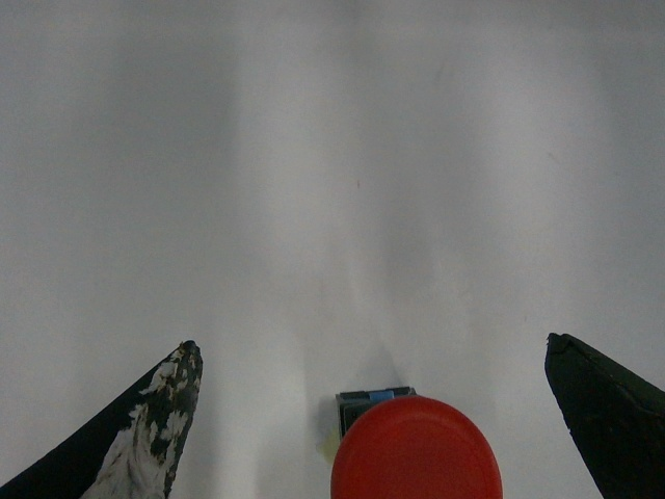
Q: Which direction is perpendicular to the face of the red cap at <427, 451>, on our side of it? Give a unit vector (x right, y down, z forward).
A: (0.25, -0.27, -0.93)
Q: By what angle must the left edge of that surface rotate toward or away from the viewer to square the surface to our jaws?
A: turn it away from the viewer by 16 degrees
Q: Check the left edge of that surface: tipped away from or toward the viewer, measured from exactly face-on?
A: toward
